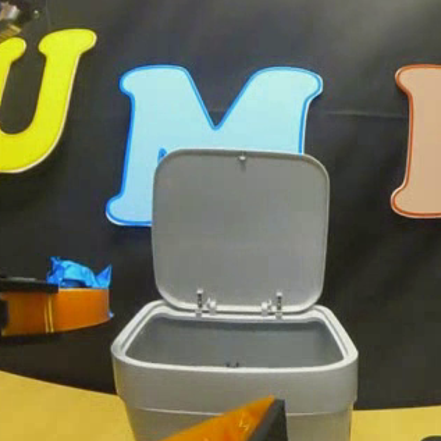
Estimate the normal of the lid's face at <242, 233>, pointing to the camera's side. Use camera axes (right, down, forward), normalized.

x=-0.08, y=0.23, z=-0.97

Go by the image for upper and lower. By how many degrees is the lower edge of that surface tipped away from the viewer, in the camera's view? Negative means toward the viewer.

15

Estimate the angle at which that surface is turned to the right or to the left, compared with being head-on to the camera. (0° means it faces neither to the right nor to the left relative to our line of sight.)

left by 2 degrees

